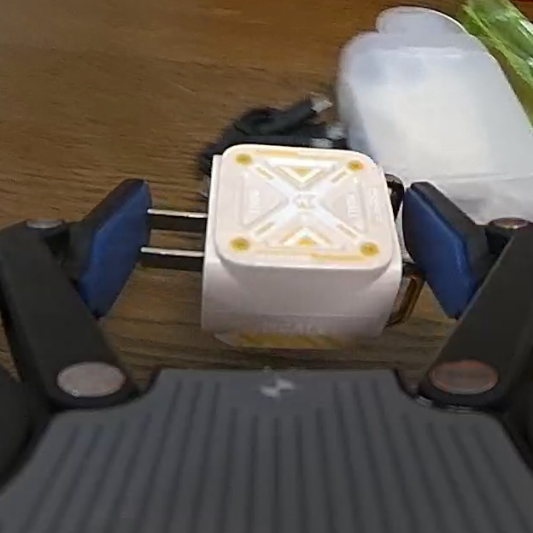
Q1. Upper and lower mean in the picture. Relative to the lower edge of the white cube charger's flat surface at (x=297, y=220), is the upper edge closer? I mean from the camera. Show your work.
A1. Normal (right, down, forward): (0.03, -0.62, -0.78)
Result: Nope.

